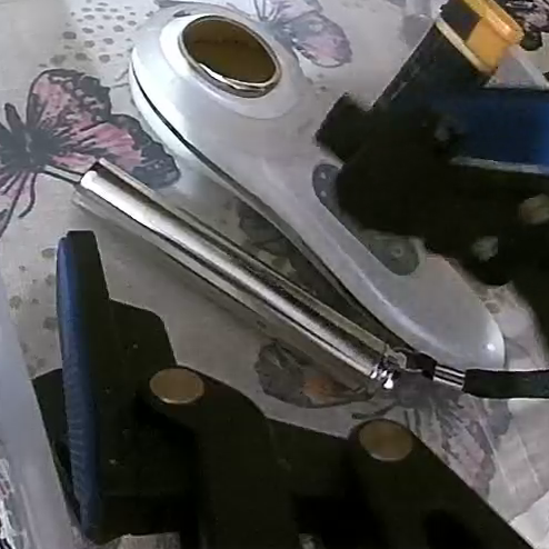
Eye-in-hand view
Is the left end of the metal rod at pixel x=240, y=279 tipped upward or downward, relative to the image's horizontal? up
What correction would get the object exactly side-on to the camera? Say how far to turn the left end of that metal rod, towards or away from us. turn it 4° away from us
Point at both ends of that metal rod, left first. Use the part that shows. x=83, y=175 and x=397, y=380
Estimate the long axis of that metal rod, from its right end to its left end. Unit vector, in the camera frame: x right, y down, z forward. x=-0.83, y=-0.54, z=-0.11
